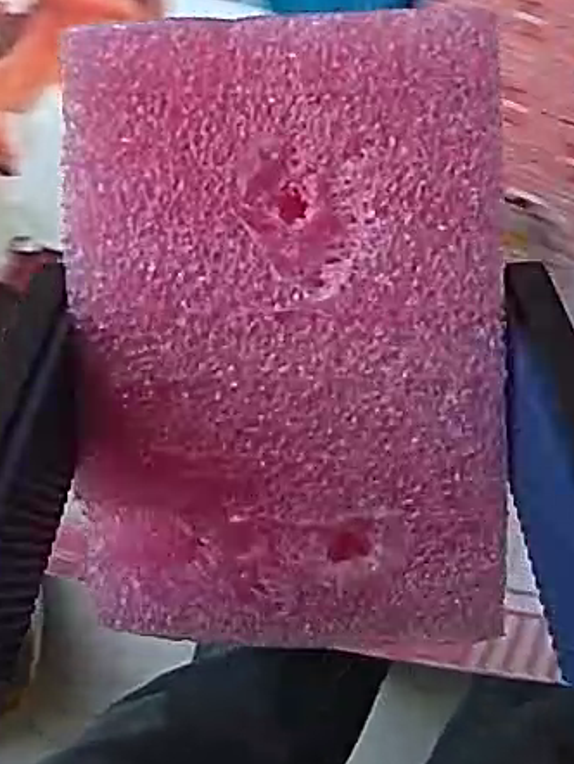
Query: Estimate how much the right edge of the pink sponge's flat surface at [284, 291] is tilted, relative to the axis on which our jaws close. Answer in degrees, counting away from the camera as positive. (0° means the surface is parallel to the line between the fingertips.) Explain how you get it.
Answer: Normal (right, down, forward): [-0.04, 0.18, -0.98]
Line between the fingertips: [1.00, 0.00, 0.00]
Result: -3
